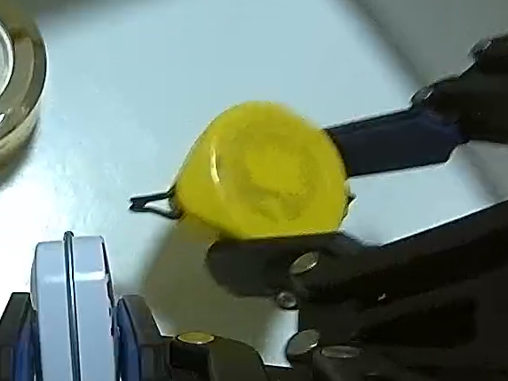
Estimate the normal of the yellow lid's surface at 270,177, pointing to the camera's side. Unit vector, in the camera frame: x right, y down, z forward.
[0.41, -0.31, -0.86]
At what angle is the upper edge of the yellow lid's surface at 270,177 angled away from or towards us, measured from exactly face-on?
away from us by 22°
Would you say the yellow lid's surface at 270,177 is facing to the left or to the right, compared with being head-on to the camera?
to the right
